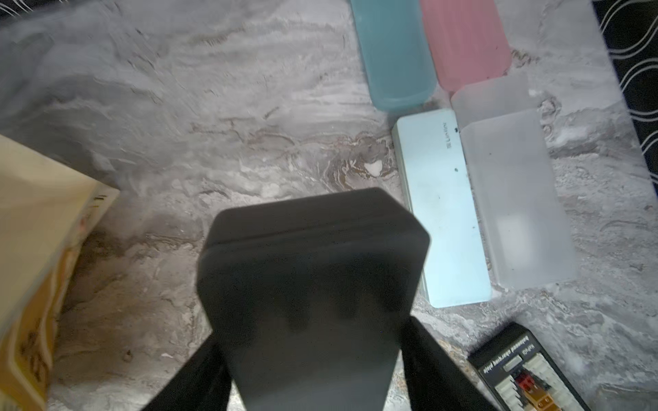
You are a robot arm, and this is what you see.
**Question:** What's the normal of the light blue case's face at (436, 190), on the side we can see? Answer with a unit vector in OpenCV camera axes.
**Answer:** [0.00, -0.09, -1.00]

